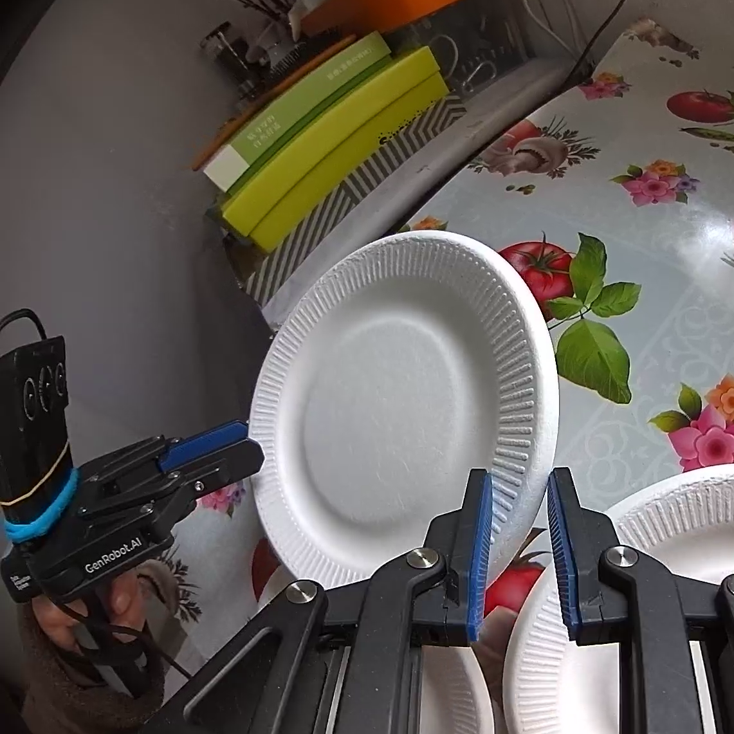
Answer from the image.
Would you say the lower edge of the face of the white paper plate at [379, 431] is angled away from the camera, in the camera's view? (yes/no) no
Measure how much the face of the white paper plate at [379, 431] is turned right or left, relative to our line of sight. left by 40°
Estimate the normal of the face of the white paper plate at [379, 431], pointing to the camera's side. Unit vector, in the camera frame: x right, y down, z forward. x=-0.65, y=-0.31, z=-0.70
